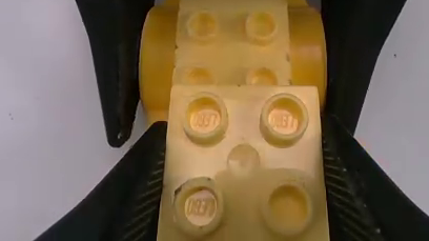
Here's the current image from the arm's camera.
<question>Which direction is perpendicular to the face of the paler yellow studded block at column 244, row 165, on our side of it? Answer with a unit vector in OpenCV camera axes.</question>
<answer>[-0.05, -0.19, -0.98]</answer>
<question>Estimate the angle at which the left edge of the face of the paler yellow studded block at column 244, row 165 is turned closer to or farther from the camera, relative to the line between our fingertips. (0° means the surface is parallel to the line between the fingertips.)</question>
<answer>1 deg closer</answer>
